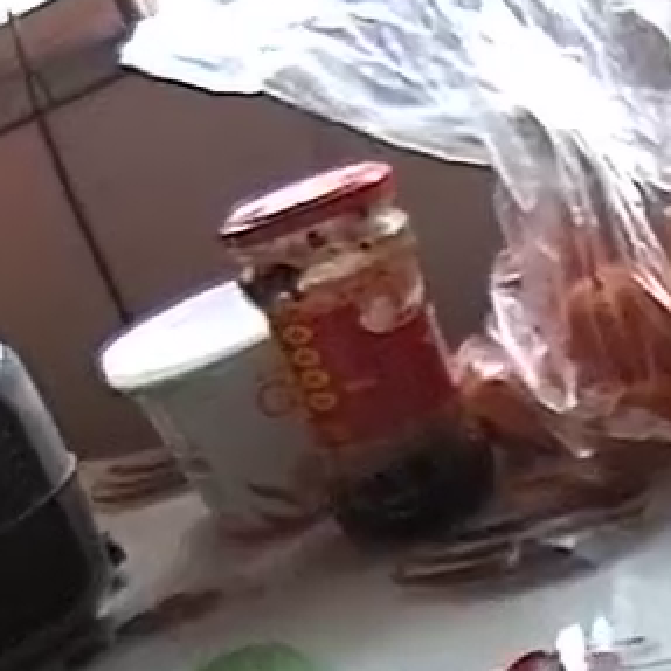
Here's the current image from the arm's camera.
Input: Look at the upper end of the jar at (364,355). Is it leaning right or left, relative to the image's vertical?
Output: left
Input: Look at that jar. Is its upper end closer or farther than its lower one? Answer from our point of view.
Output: closer
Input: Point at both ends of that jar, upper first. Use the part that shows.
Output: (305,178) and (424,533)
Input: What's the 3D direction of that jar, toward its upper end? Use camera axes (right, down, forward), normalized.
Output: x=-0.32, y=-0.92, z=-0.24
